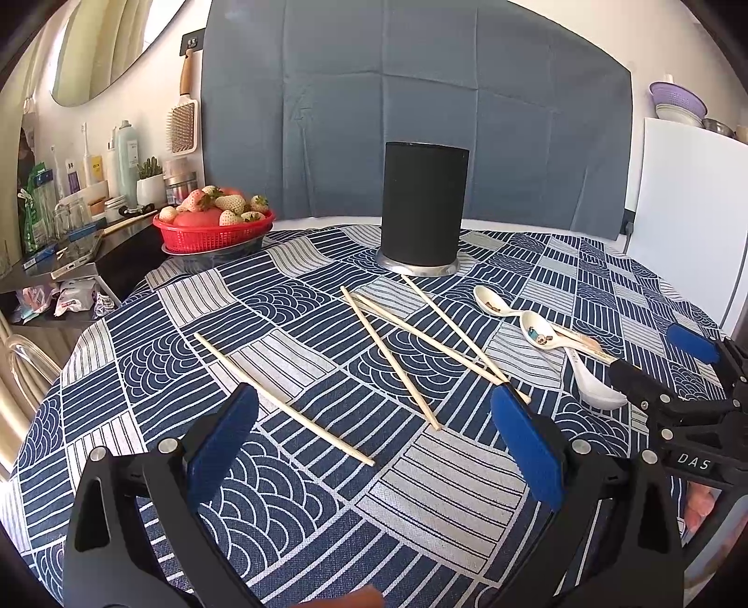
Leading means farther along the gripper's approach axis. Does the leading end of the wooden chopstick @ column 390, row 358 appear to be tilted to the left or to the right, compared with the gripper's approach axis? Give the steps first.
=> Ends: upper column 340, row 286; lower column 440, row 429
Axis, lower to upper (right, down, forward): (-0.39, -0.48, 0.79)
Fingers: (-0.01, -0.26, 0.96)
Result: Left.
